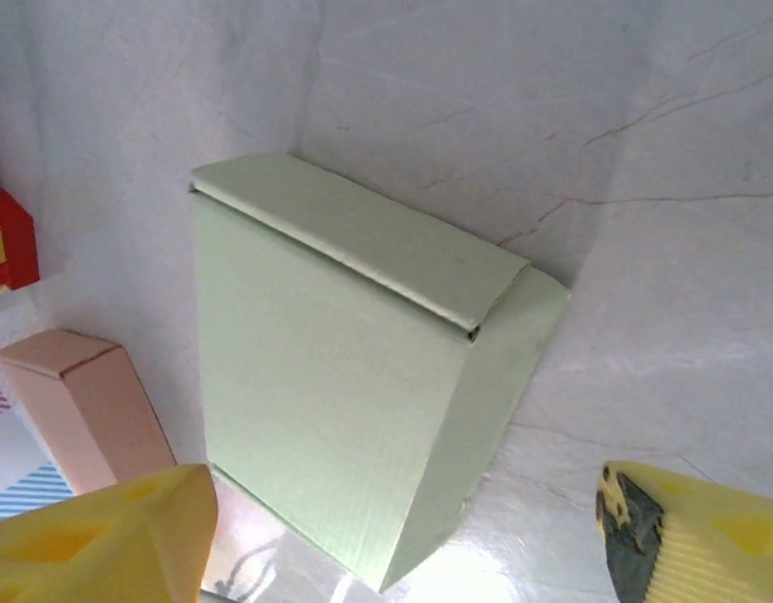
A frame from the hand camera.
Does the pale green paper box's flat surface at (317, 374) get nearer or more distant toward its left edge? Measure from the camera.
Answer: More distant
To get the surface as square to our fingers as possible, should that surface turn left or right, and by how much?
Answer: Turn it 32 degrees right
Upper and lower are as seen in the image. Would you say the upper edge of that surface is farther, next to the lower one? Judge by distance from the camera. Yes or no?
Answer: No
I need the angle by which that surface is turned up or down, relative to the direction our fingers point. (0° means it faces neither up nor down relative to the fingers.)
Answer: 3 degrees down
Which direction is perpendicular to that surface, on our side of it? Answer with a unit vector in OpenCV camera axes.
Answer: x=-0.55, y=0.41, z=-0.72
